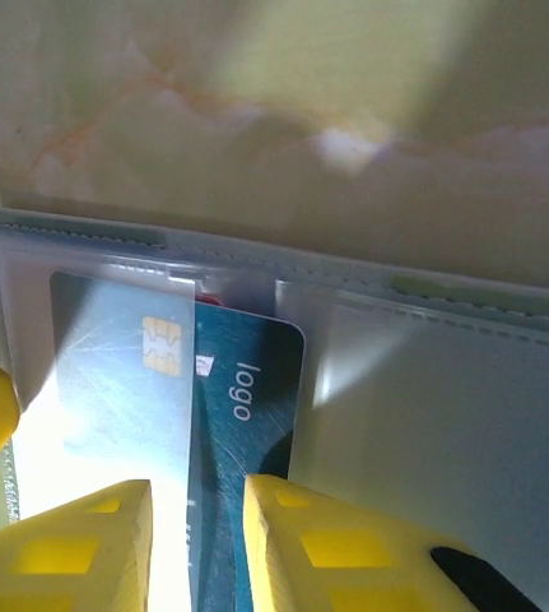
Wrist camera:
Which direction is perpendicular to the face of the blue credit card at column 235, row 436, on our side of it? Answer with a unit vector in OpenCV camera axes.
(-0.32, 0.29, -0.90)

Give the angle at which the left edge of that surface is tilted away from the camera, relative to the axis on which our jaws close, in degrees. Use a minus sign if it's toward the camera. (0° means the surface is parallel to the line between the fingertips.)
28

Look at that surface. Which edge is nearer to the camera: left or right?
right

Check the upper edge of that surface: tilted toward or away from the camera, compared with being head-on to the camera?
toward

